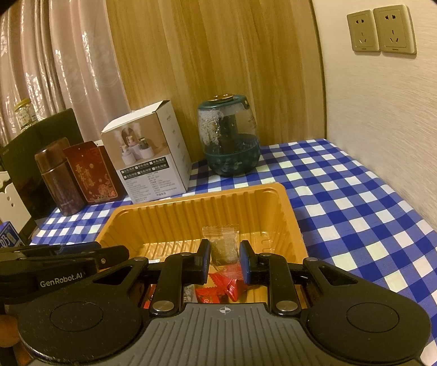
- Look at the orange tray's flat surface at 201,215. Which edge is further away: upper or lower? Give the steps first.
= Normal (right, down, forward): x=-0.12, y=0.27, z=-0.95
Result: the lower edge
